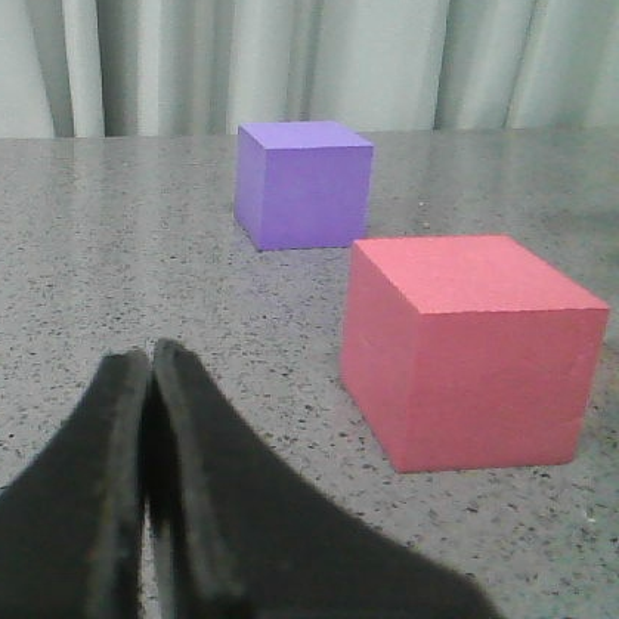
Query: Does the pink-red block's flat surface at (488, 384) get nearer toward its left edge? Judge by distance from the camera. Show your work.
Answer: Normal (right, down, forward): [0.26, 0.45, -0.85]
Result: Yes.
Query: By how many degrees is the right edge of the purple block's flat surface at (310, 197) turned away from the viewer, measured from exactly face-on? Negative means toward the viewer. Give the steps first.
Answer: Normal (right, down, forward): [0.31, 0.46, -0.83]
Result: 19
